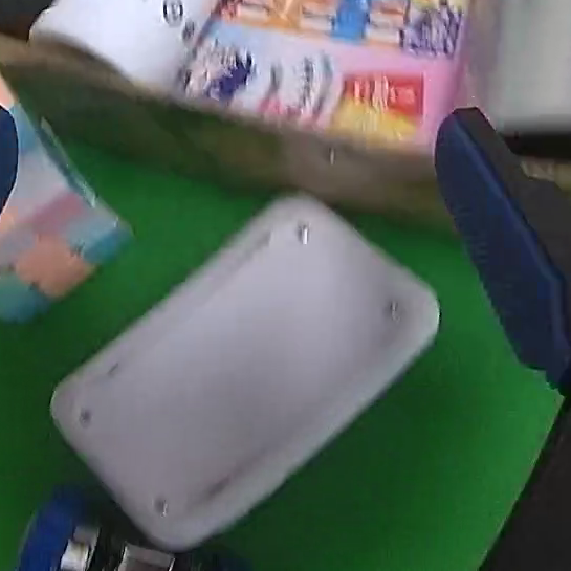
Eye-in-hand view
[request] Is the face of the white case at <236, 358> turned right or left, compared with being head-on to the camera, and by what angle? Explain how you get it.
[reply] Normal (right, down, forward): x=-0.13, y=-0.20, z=-0.97
Result: 11 degrees left.
